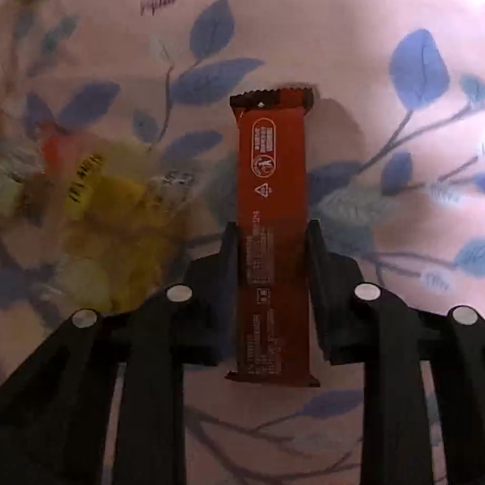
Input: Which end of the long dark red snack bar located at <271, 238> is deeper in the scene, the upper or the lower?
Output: The upper end
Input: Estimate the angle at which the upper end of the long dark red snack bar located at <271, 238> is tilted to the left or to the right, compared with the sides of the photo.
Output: 0 degrees
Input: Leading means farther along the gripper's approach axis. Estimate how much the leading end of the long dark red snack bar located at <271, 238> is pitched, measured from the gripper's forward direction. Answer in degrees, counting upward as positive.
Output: 52
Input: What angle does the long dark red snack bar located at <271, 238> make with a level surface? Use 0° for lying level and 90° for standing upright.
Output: 5 degrees
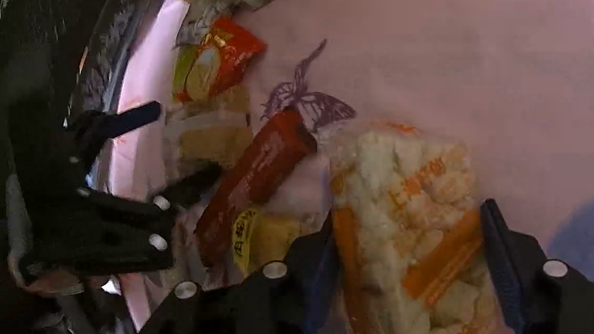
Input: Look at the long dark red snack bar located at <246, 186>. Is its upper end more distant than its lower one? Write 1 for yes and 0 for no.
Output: 0
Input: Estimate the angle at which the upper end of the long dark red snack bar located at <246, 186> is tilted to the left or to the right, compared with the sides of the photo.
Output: To the right by 40 degrees
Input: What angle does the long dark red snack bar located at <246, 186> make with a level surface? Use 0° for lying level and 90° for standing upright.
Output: 3 degrees
